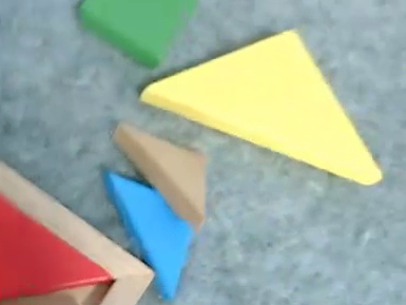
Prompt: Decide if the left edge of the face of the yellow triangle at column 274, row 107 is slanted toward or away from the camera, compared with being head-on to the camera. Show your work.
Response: Normal (right, down, forward): (0.37, -0.38, -0.85)
Result: toward the camera

